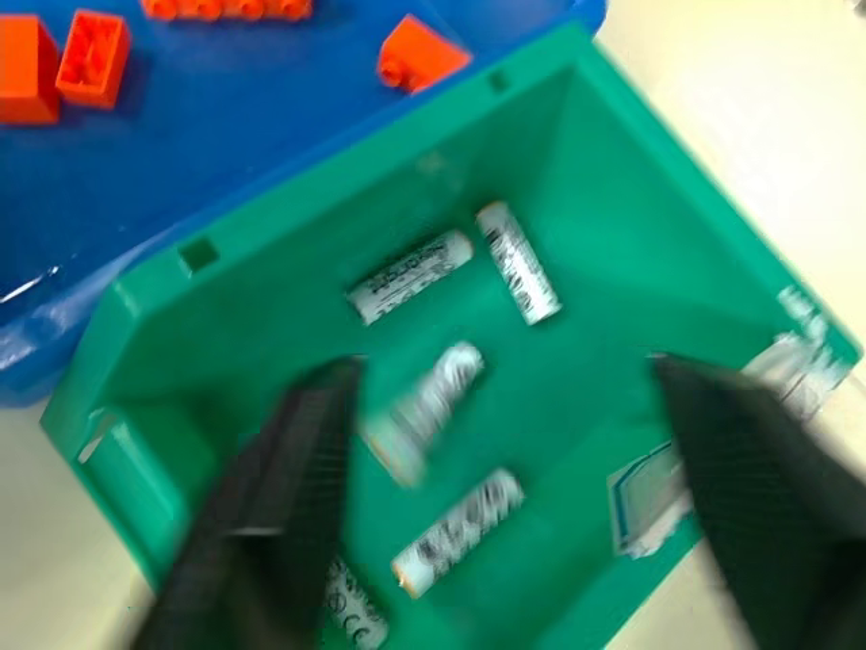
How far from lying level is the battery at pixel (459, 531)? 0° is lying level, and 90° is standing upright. 3°.
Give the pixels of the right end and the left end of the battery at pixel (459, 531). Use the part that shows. (513, 477) and (402, 587)
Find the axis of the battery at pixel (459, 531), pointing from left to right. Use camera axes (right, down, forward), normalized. [0.74, -0.60, 0.31]
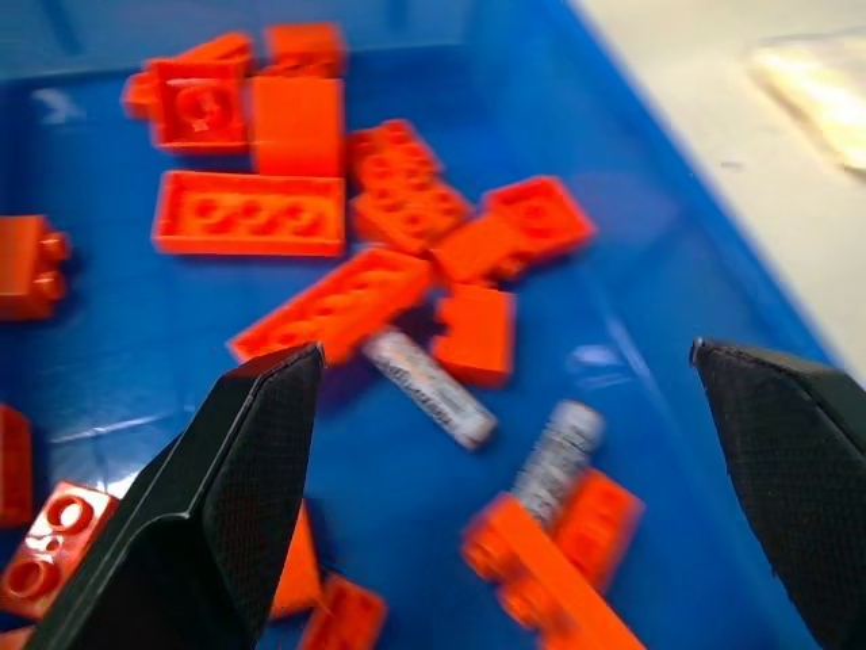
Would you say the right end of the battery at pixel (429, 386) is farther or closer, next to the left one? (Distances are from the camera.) Closer.
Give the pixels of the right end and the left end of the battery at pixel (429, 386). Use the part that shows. (484, 441) and (374, 332)
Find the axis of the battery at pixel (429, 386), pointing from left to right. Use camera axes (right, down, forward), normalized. [0.71, 0.67, -0.22]
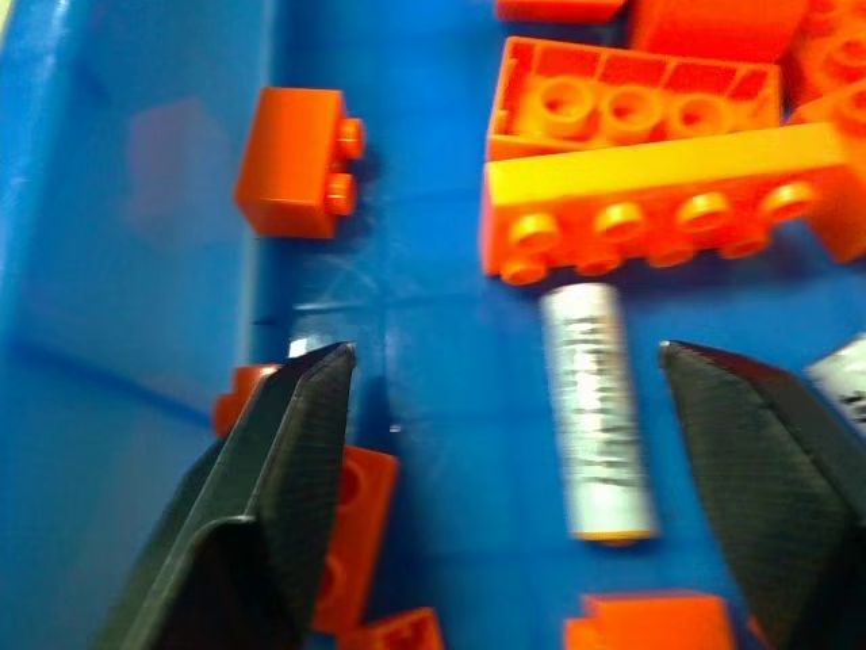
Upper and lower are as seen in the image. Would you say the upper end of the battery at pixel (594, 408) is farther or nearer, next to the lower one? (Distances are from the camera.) Farther.
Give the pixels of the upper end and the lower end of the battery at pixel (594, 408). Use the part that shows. (575, 283) and (614, 543)
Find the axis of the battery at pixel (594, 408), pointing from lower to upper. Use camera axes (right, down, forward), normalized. [-0.06, -0.95, 0.31]
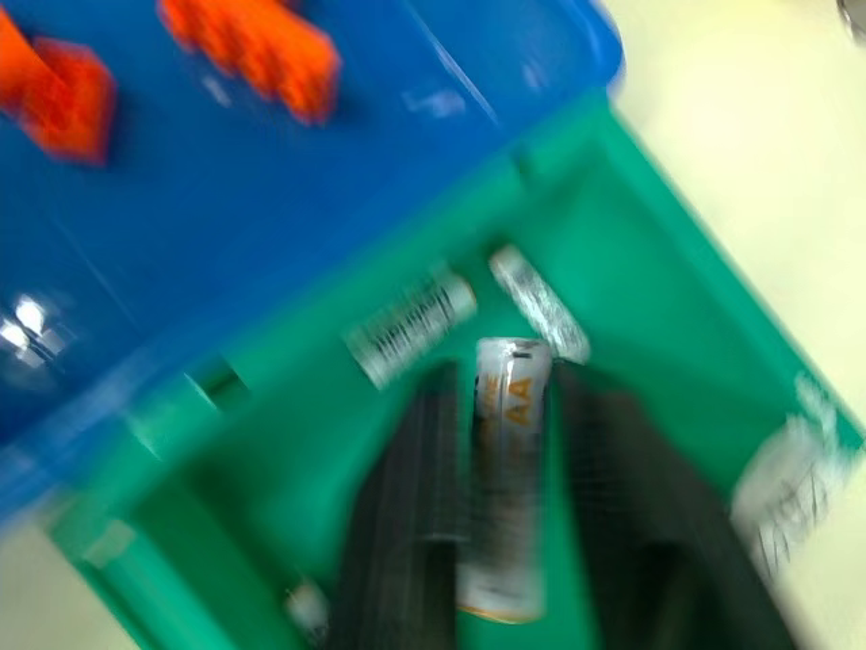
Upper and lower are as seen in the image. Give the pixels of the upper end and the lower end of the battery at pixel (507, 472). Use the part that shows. (510, 338) and (504, 623)
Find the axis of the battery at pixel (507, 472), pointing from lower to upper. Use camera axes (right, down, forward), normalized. [0.05, -0.97, 0.24]
